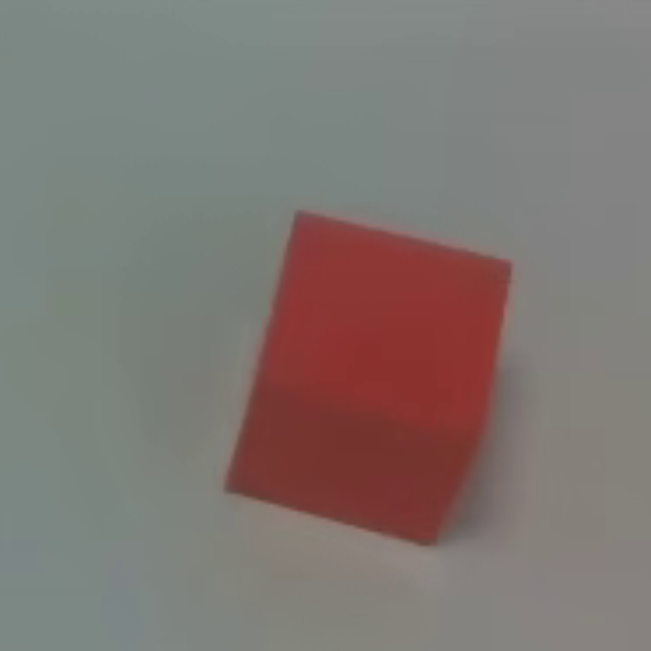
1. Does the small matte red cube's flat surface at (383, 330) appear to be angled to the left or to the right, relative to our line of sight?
Right.
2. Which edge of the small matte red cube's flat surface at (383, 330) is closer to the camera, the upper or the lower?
Lower.
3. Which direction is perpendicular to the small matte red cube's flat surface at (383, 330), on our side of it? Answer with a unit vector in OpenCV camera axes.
x=0.22, y=-0.58, z=-0.79
